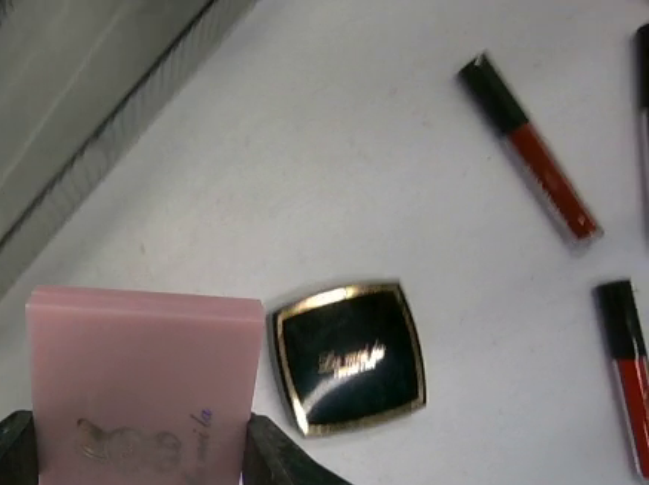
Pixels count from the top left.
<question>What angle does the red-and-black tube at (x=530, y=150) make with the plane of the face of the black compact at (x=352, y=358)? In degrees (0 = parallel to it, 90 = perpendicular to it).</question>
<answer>2°</answer>
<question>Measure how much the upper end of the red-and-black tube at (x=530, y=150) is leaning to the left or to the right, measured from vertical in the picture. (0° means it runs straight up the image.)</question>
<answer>34° to the left</answer>
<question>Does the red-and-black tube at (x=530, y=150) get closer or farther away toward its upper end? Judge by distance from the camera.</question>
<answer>closer</answer>
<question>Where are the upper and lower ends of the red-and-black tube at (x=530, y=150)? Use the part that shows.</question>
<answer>(x=470, y=61) and (x=590, y=240)</answer>
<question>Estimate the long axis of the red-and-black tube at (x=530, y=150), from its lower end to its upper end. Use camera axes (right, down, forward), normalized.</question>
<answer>(-0.59, -0.80, -0.10)</answer>
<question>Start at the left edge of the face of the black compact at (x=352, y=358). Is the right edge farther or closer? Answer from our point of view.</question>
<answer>farther</answer>
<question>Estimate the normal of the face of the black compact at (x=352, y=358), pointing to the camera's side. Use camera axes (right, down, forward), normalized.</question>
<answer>(0.24, -0.10, -0.96)</answer>
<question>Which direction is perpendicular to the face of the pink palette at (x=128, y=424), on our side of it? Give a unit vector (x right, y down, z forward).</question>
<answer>(0.21, 0.27, -0.94)</answer>
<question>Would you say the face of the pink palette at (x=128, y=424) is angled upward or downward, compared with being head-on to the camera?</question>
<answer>downward</answer>
